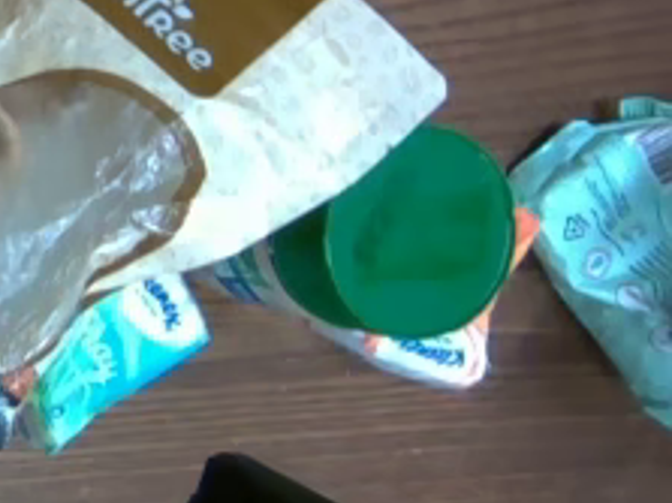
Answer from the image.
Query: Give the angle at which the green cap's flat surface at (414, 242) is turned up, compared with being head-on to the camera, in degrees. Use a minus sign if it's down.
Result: -8
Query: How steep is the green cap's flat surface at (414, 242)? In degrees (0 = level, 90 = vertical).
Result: 2 deg.
